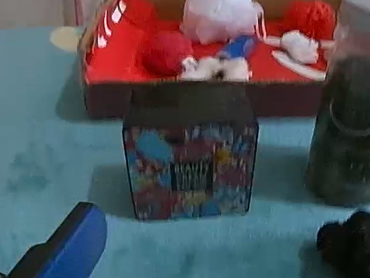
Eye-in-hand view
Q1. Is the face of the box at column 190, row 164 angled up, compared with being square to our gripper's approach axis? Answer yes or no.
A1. No

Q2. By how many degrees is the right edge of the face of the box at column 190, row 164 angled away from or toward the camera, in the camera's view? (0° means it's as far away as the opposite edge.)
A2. 7° away from the camera

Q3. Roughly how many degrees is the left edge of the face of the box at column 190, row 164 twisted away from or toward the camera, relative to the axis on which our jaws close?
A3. 13° toward the camera

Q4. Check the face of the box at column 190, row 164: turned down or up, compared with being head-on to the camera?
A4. Down

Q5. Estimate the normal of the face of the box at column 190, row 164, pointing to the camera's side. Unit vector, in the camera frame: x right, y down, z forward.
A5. x=0.07, y=0.58, z=-0.81

